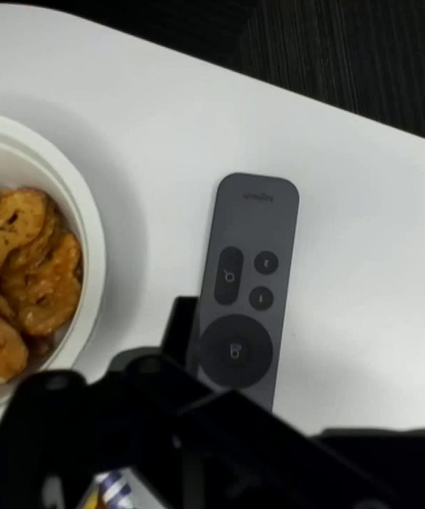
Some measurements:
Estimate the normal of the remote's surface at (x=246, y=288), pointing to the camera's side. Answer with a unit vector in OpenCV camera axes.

x=-0.05, y=-0.17, z=-0.98

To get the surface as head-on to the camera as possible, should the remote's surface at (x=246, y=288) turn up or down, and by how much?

turn it down by 6 deg

